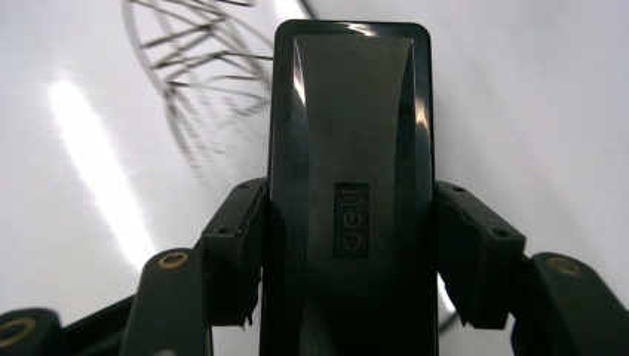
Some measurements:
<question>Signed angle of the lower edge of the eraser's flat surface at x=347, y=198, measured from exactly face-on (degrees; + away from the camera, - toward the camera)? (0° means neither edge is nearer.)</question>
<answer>-1</answer>
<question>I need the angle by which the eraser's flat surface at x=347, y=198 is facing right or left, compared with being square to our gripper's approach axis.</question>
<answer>0°.</answer>
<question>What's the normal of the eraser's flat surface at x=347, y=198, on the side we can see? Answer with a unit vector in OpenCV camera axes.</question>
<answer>[0.00, -0.09, -1.00]</answer>
